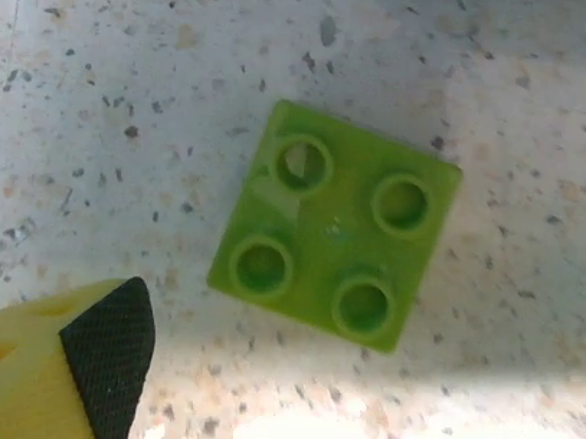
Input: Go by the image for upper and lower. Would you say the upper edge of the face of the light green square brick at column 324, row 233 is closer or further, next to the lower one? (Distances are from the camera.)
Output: closer
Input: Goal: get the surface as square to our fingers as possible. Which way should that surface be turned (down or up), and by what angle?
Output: turn it 27 degrees down
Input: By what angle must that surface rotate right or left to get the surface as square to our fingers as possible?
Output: turn it 2 degrees left
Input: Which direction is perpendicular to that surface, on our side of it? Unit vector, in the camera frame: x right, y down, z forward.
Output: [-0.14, 0.20, -0.97]
